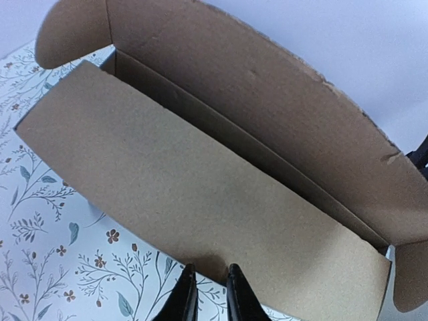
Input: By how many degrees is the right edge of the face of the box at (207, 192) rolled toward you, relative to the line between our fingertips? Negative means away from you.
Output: -14
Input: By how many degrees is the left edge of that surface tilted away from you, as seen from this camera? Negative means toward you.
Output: -13
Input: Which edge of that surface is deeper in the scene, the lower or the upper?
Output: the upper edge
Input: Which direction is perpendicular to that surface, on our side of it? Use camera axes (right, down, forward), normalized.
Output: x=0.25, y=-0.32, z=-0.91
